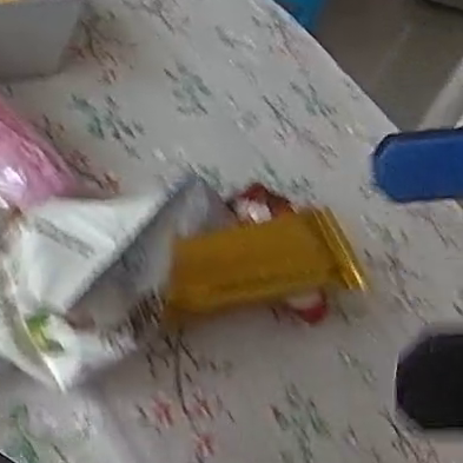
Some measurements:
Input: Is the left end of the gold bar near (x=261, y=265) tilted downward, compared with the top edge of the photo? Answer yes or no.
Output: yes
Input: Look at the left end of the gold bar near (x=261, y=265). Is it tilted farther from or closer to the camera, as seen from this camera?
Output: closer to the camera
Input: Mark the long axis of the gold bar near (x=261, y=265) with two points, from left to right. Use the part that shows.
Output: (x=159, y=287) and (x=362, y=242)
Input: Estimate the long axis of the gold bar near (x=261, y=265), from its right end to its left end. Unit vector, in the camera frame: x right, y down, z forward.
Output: x=-0.89, y=0.17, z=-0.42
